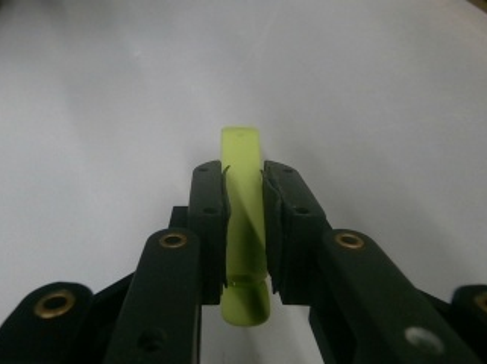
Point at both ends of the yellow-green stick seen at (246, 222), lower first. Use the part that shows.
(250, 325) and (242, 126)
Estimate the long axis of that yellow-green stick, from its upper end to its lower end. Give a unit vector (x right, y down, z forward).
x=0.04, y=0.92, z=-0.38
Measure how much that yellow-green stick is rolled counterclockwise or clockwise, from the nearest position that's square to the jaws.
counterclockwise by 1°
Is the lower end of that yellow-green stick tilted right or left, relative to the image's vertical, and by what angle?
right by 2°
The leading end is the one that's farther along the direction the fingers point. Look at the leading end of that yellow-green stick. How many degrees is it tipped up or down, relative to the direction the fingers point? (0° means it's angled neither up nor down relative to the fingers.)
up by 49°
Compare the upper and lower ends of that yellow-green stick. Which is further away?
upper
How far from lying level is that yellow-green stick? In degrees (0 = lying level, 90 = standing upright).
6°
